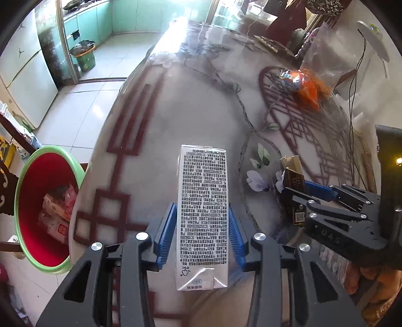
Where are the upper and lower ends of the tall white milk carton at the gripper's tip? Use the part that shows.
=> 202,144 and 202,291
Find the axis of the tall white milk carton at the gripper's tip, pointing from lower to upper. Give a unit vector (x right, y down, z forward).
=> (0.00, -0.93, 0.37)
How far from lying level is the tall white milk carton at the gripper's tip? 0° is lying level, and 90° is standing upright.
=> 1 degree
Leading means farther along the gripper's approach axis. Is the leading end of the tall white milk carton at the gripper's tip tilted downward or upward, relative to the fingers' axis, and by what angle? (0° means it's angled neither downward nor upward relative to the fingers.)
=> Upward by 55 degrees
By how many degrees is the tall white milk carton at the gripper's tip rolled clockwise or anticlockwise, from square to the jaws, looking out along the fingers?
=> 0 degrees
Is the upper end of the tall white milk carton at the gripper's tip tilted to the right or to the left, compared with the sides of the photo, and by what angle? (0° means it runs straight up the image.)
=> 0 degrees
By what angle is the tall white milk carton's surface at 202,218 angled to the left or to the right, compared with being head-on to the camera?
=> To the right by 7 degrees
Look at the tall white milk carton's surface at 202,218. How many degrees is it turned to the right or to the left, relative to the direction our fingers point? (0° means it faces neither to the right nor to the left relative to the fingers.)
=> To the right by 7 degrees
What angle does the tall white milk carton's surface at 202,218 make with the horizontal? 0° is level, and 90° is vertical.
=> 6 degrees
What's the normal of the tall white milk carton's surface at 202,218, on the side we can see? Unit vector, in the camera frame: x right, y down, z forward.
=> (0.11, -0.37, -0.92)
